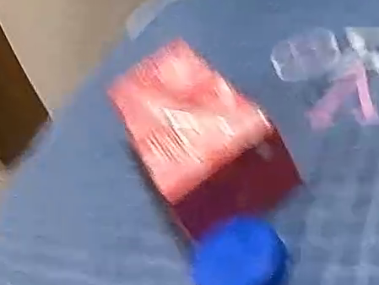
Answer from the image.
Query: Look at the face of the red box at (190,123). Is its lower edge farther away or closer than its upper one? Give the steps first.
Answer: Normal (right, down, forward): x=-0.47, y=-0.72, z=-0.51
Result: Closer
